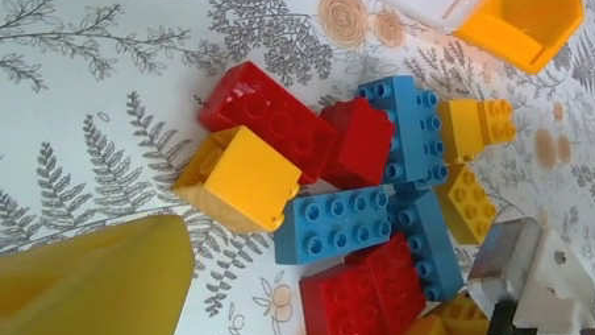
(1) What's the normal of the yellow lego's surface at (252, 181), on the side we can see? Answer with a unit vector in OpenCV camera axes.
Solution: [0.57, -0.08, -0.82]
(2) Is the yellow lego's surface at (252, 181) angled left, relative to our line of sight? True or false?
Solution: false
